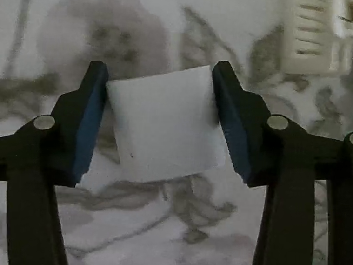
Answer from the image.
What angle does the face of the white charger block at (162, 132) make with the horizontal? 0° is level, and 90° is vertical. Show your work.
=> Normal (right, down, forward): x=-0.06, y=0.37, z=-0.93
Up: x=0.15, y=0.19, z=-0.97
Result: 16 degrees
